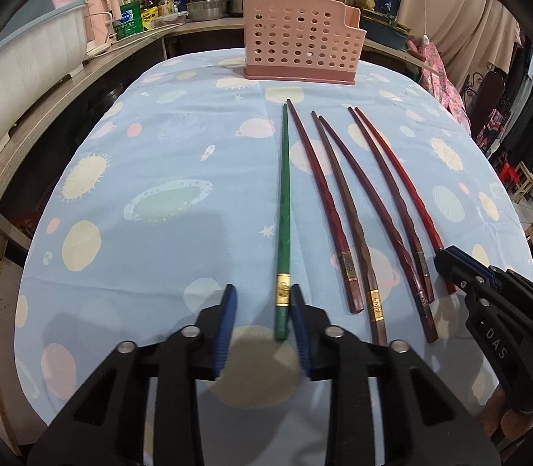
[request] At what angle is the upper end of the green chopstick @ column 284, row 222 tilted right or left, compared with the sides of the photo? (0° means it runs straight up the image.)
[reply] 1 degree right
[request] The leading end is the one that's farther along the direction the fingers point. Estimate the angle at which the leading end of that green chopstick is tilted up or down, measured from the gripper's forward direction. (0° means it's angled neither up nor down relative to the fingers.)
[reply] 46 degrees up
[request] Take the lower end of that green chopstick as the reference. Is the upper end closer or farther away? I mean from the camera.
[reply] farther away
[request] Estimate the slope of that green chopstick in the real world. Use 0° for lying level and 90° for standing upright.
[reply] 1 degree
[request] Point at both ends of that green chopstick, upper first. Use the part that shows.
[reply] column 284, row 104 and column 280, row 341
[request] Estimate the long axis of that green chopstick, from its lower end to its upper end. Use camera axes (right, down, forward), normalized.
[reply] [0.06, -0.87, 0.48]
